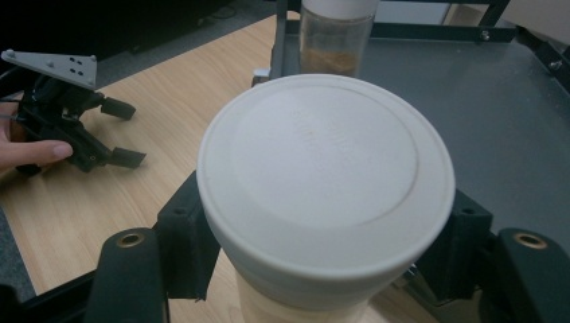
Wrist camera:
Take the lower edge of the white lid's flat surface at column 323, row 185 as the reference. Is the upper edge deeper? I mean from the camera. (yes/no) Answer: Yes
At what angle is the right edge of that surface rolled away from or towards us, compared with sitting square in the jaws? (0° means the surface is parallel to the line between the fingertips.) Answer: Away by 1°
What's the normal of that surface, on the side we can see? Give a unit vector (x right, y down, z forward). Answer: x=0.02, y=-0.61, z=-0.79
